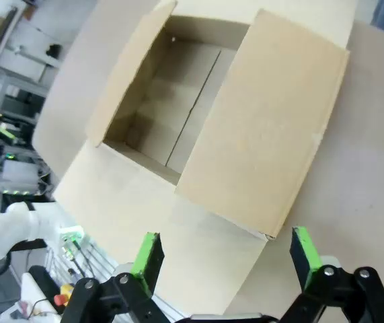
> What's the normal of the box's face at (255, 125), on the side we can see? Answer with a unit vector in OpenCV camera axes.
x=-0.14, y=0.01, z=-0.99
